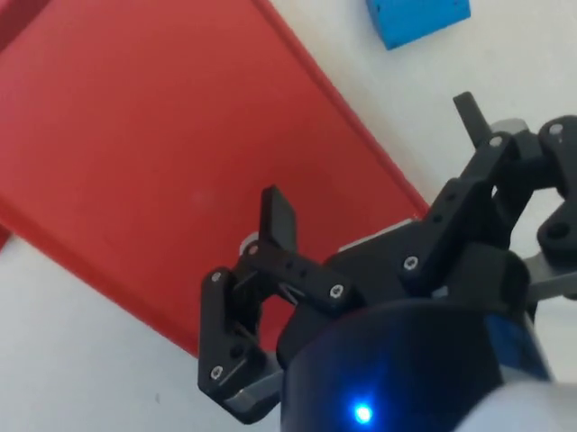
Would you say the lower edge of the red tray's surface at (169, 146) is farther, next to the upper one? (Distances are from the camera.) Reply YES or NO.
YES
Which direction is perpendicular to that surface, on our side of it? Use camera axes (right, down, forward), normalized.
x=0.05, y=0.57, z=-0.82
